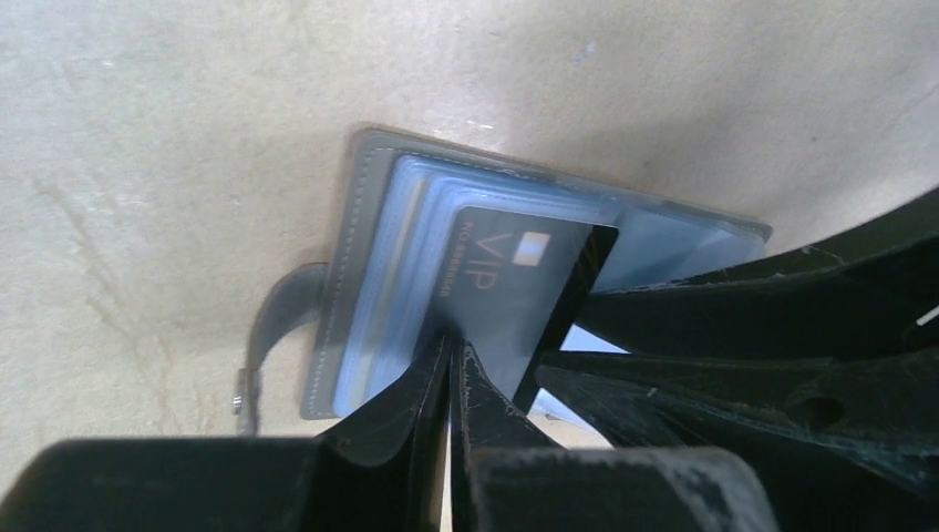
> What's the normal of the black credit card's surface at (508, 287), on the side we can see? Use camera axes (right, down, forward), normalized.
[0.22, 0.50, -0.84]
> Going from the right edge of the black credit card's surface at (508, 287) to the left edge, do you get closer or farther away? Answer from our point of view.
Closer.
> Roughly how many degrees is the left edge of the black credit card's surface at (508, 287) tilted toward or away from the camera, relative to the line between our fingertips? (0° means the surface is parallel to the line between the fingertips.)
13° toward.
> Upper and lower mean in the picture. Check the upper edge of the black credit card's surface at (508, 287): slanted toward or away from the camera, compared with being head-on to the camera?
Toward.
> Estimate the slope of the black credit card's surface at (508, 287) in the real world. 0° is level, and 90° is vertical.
5°.
